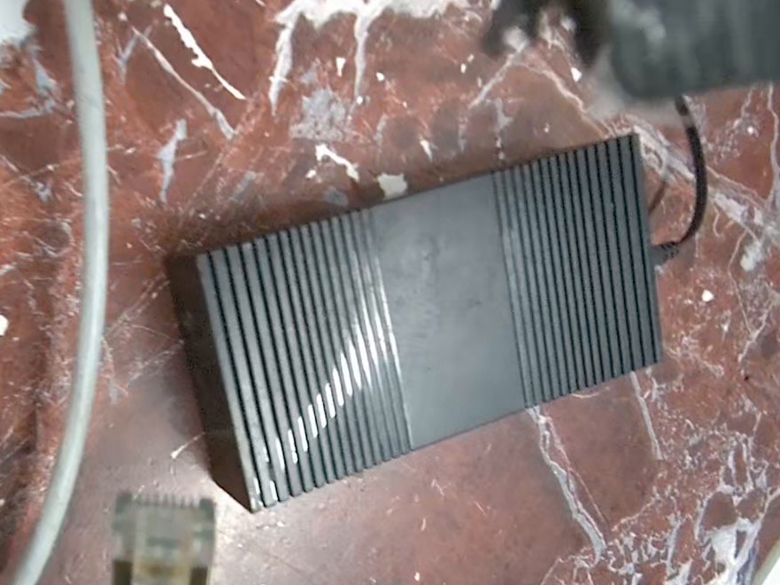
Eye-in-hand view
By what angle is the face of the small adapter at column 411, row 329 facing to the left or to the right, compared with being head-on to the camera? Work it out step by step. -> Normal (right, down, forward): [0.57, 0.02, -0.82]
Result: 36° right
